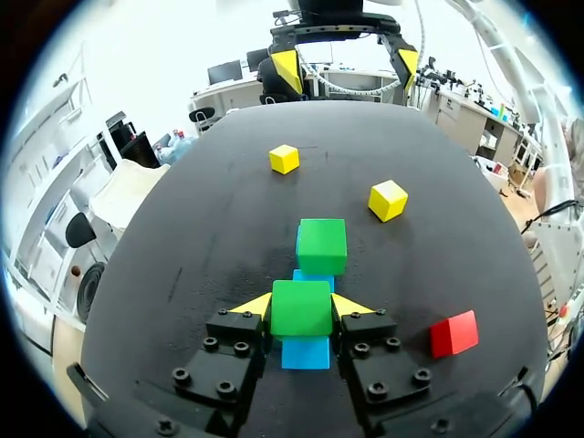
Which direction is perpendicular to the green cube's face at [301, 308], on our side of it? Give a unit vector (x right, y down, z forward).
(-0.06, -0.72, -0.69)

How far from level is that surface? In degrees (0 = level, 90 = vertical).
6°.

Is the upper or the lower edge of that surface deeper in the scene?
The upper edge.

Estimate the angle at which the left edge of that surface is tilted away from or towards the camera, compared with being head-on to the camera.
2° away from the camera.

